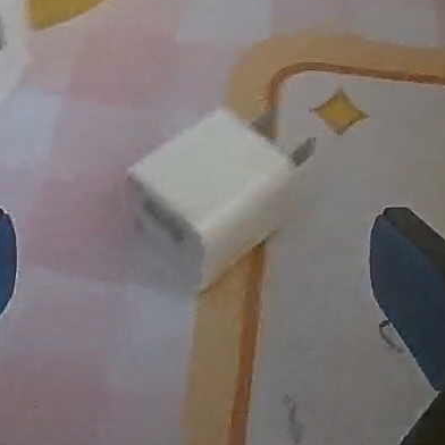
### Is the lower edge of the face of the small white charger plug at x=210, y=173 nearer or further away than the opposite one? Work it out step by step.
Normal (right, down, forward): x=0.05, y=-0.49, z=-0.87
Result: nearer

